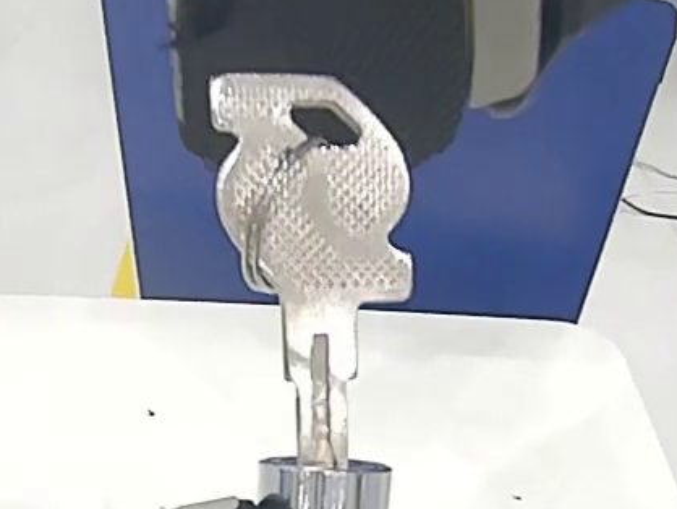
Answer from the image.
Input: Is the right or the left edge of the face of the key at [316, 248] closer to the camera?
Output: left
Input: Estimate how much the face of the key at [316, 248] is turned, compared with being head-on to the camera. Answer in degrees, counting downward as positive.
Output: -6
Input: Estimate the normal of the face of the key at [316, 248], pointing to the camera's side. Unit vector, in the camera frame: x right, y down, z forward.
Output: x=0.18, y=-0.09, z=-0.98
